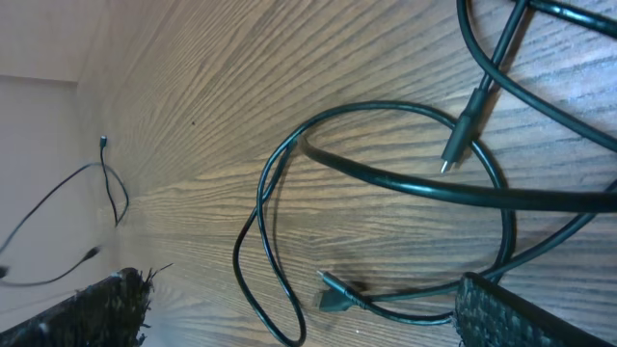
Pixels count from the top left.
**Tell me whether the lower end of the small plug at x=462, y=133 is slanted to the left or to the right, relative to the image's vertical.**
Left.

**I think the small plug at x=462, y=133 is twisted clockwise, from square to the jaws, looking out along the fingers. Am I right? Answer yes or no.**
Yes.

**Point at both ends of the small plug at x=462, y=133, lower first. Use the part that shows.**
x=443, y=173 and x=483, y=90

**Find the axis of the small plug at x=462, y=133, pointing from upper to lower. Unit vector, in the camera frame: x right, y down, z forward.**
(-0.28, 0.89, 0.36)

